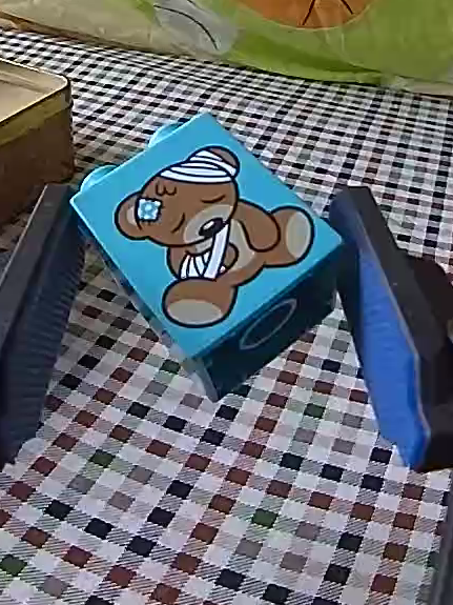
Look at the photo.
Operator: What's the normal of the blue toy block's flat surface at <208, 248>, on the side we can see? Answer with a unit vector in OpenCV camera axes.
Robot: [-0.09, -0.37, -0.92]
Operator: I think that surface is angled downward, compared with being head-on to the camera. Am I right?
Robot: No.
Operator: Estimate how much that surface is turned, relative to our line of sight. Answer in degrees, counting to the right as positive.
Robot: -7
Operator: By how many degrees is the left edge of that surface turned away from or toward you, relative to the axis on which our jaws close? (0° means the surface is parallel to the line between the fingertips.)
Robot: Away from me by 7°.
